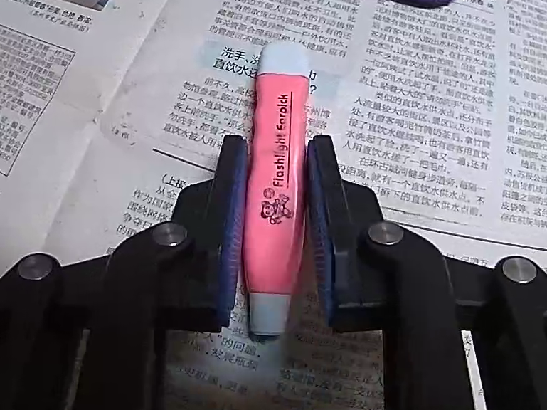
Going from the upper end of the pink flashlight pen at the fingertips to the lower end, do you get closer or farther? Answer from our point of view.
Closer
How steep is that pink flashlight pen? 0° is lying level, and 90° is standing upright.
2 degrees
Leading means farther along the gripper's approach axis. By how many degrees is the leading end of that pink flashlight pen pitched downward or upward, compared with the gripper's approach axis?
Upward by 42 degrees
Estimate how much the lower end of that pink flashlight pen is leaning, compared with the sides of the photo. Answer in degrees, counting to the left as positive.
3
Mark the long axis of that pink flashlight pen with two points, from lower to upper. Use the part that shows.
266,338 and 283,43
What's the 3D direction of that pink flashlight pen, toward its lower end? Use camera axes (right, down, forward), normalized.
[-0.05, 0.98, -0.20]
